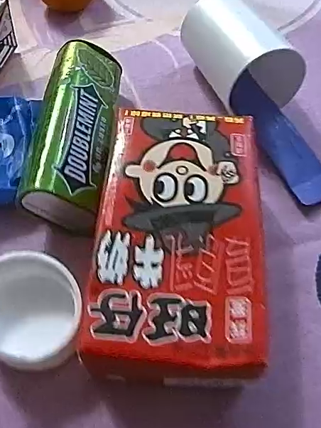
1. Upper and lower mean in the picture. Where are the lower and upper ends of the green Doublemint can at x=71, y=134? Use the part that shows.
x=50, y=227 and x=94, y=43
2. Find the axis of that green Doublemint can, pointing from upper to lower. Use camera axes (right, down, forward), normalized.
(-0.07, 0.88, -0.47)
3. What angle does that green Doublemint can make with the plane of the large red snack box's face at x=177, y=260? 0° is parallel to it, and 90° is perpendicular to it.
2 degrees
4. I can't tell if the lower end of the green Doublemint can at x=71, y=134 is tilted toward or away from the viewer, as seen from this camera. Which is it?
Toward
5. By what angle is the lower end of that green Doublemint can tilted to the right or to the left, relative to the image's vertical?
13 degrees left
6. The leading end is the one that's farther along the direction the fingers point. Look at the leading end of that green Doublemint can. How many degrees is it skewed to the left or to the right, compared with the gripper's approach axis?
5 degrees right
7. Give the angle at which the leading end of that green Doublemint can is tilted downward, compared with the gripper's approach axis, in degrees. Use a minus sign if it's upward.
-37
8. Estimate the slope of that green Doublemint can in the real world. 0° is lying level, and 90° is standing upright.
3 degrees
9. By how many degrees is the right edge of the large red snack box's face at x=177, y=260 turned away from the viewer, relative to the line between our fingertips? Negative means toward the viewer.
1
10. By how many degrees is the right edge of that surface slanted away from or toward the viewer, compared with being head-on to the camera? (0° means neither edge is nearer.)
5 degrees away
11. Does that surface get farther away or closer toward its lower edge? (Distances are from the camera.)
Closer
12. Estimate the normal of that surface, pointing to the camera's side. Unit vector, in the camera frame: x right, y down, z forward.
(0.05, -0.49, -0.87)
